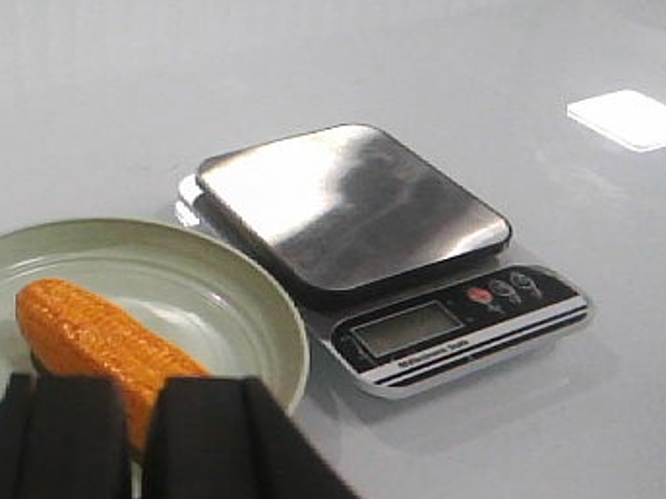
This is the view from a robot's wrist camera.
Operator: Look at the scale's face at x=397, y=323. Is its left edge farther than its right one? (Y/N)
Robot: N
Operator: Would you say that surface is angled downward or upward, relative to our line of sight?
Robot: upward
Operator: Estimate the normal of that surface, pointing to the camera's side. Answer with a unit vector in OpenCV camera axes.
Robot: (0.20, -0.74, -0.64)
